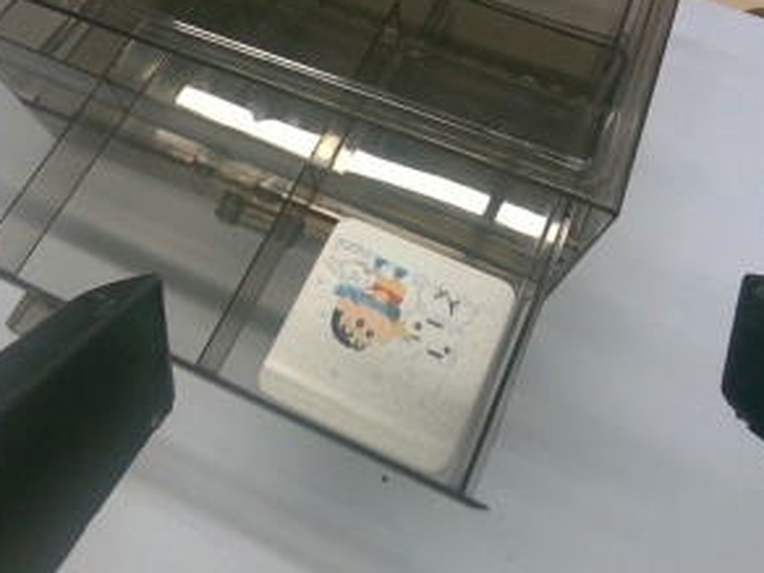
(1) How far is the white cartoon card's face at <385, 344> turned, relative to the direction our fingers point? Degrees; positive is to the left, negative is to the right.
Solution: 1
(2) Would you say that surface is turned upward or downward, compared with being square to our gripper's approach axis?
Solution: up
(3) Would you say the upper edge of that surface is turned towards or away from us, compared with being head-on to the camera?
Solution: away
